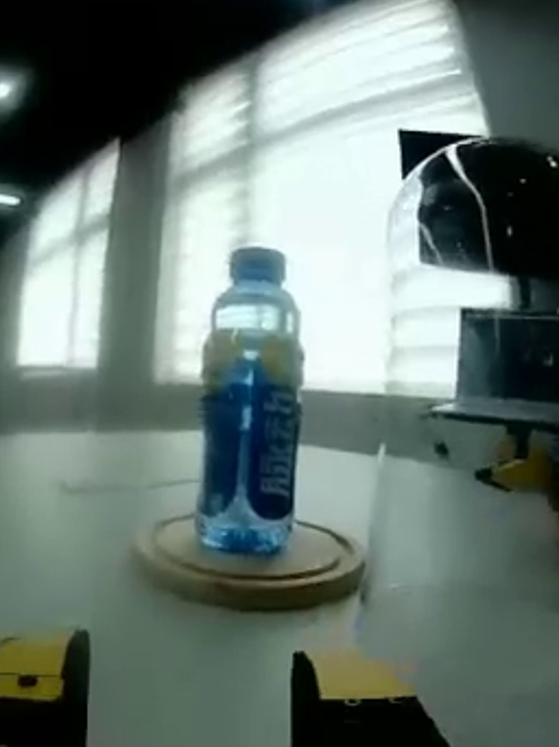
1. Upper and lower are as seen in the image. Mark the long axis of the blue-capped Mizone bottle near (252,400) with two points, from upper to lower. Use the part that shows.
(257,248) and (243,553)
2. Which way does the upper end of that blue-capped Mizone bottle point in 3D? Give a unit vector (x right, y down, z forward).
(0.04, -0.99, 0.09)
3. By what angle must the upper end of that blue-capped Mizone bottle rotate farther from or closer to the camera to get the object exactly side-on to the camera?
turn it closer to the camera by 2°
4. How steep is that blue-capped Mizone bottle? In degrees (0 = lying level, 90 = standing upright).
88°
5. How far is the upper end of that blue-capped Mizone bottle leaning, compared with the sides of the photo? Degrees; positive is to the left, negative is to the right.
-3
